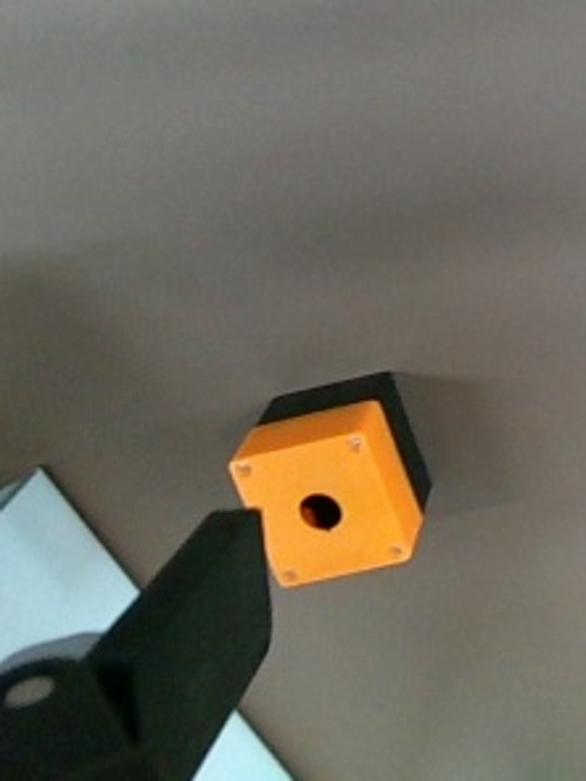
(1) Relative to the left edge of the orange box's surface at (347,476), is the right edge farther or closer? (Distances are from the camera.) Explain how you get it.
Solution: Normal (right, down, forward): (-0.30, 0.48, -0.83)
Result: Closer
